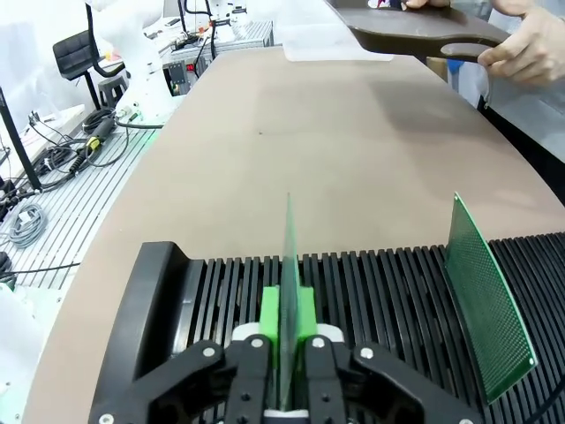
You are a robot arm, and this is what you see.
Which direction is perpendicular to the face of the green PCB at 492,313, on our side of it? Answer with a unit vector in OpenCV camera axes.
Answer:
(-0.96, 0.19, 0.18)
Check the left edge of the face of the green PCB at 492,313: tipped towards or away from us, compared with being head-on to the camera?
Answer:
away
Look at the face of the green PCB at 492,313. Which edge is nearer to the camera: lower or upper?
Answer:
upper
